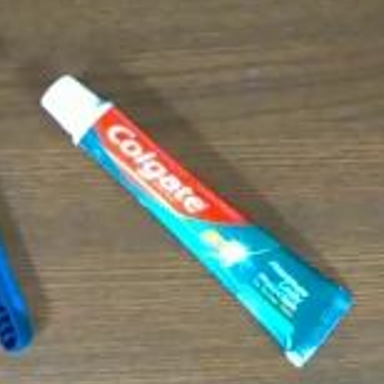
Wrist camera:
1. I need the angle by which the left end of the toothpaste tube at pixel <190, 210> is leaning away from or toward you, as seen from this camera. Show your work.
Ends: left <51, 85>; right <328, 334>
Axis, right to left (right, down, forward): x=-0.74, y=-0.67, z=-0.01
Result: toward me by 1°
